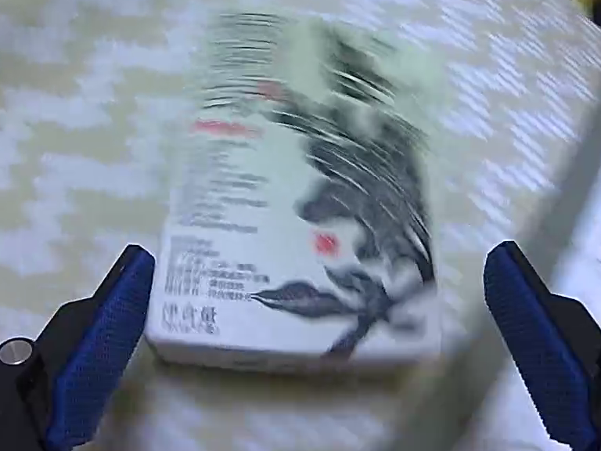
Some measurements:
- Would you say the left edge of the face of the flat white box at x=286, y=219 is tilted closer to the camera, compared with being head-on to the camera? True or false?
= true
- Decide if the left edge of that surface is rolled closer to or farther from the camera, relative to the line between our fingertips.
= closer
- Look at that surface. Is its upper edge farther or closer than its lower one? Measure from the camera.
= farther
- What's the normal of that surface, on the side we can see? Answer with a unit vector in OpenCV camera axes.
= x=0.18, y=-0.45, z=-0.87
